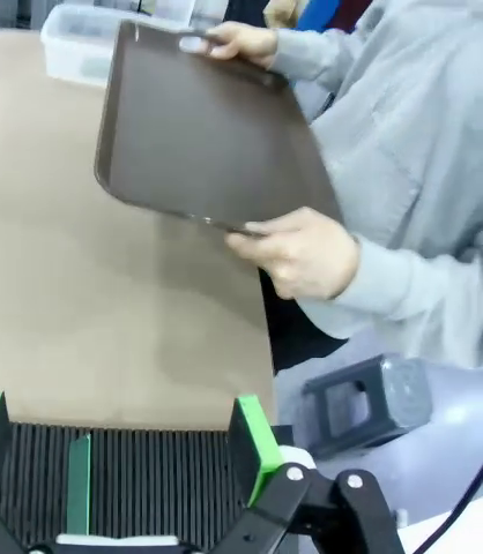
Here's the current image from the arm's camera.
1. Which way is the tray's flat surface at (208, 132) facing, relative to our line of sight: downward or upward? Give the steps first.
Normal (right, down, forward): [0.46, -0.49, -0.74]
Result: Up.
